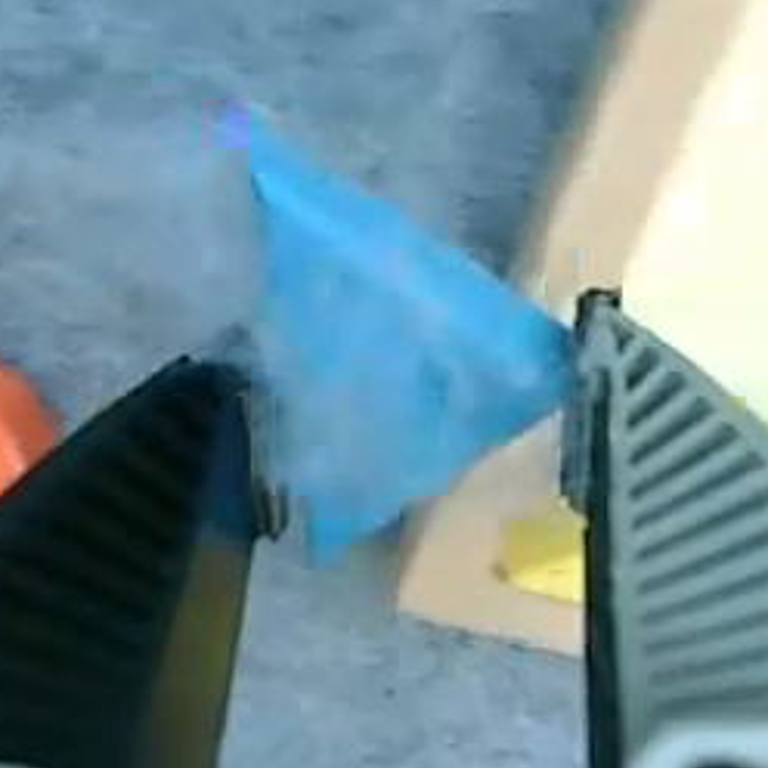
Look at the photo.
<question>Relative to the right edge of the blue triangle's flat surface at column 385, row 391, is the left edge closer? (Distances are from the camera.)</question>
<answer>no</answer>
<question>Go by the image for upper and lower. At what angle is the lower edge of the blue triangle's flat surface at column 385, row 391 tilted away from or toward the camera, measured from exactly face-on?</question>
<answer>away from the camera by 27°</answer>
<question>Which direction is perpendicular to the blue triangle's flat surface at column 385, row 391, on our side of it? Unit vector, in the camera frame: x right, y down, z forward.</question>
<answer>x=-0.13, y=0.45, z=-0.88</answer>
